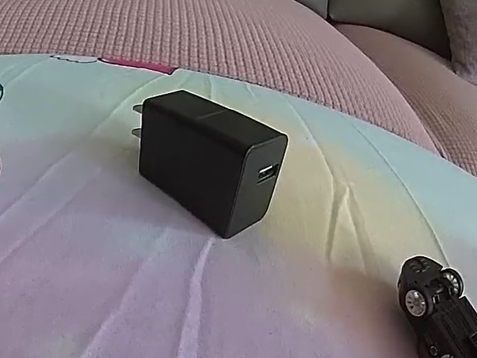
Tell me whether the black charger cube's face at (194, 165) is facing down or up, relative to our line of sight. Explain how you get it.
Normal (right, down, forward): [-0.59, 0.24, -0.77]
Result: down
